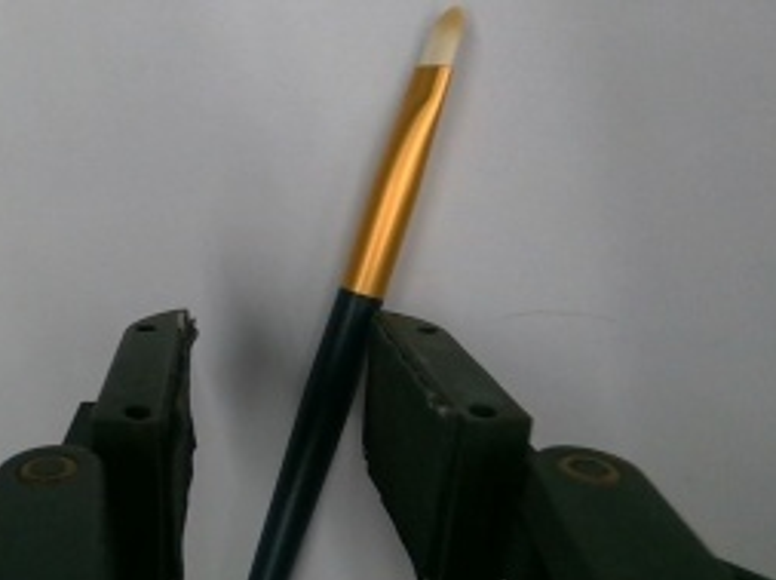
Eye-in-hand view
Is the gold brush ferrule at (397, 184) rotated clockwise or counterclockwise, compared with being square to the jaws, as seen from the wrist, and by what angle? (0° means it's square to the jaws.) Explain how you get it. Ends: upper (435, 62); lower (362, 294)
Axis, lower to upper (right, down, forward): x=0.29, y=-0.95, z=-0.06
Fingers: x=-0.21, y=-0.21, z=0.96
Result: Clockwise by 15 degrees.
